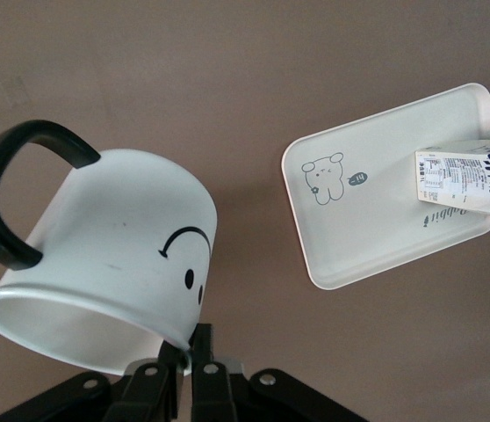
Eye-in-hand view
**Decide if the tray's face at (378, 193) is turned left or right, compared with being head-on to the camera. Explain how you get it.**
Normal (right, down, forward): [0.23, 0.20, -0.95]
Result: right

